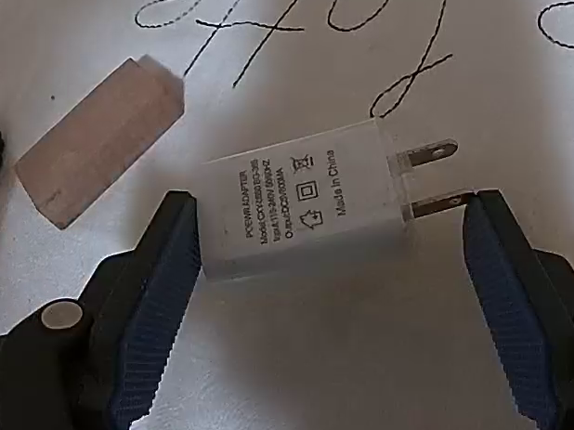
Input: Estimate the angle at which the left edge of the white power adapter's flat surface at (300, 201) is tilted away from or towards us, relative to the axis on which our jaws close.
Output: 12 degrees away
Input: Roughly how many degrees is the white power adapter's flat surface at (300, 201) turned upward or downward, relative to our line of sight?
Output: 23 degrees up
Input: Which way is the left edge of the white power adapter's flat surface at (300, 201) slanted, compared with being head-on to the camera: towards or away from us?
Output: Away
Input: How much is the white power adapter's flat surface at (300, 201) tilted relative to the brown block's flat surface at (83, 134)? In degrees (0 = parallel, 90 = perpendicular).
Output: 5 degrees
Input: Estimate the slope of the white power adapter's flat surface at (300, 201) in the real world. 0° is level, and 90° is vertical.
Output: 5 degrees
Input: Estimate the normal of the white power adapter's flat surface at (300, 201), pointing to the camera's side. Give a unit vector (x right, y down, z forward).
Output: x=-0.29, y=-0.36, z=-0.89
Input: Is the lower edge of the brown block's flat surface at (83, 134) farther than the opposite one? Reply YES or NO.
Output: NO
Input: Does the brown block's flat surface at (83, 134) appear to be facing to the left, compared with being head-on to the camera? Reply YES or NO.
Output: YES
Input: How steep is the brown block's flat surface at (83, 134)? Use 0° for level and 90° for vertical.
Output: 3 degrees
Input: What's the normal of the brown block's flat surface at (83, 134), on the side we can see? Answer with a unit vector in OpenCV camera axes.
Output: x=-0.31, y=-0.43, z=-0.85
